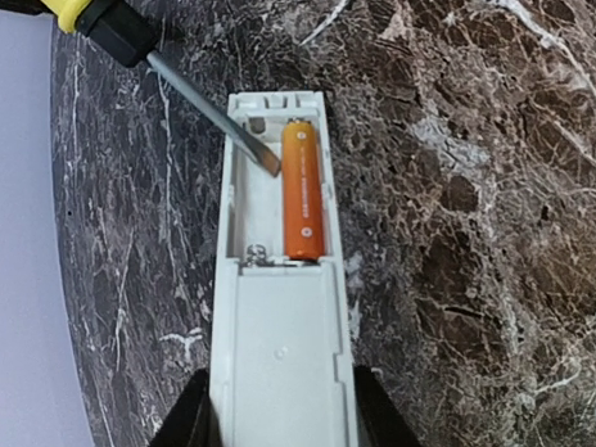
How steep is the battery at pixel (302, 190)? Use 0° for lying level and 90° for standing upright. 21°
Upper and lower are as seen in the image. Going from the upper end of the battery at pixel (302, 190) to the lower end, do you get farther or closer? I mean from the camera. Closer
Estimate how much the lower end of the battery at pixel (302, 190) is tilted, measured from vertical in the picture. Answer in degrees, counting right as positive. 4
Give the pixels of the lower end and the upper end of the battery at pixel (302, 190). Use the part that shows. (306, 260) and (297, 120)
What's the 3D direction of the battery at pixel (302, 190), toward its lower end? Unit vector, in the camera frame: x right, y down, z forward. (0.05, 0.86, -0.51)
